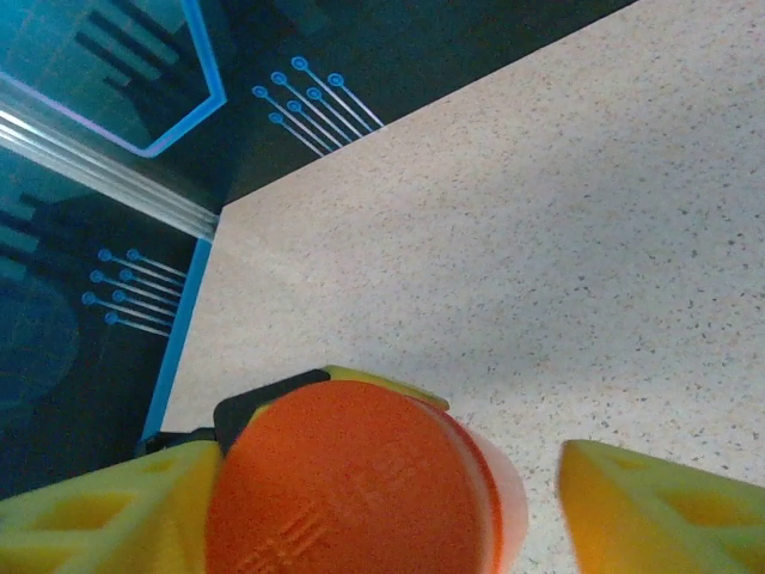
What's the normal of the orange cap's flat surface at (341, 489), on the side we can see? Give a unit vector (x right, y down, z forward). (-0.21, -0.43, -0.88)
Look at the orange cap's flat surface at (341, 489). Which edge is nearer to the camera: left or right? Right
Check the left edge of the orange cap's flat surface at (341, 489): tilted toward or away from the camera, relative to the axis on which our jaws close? Away
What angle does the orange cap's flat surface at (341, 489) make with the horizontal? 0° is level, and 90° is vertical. 28 deg
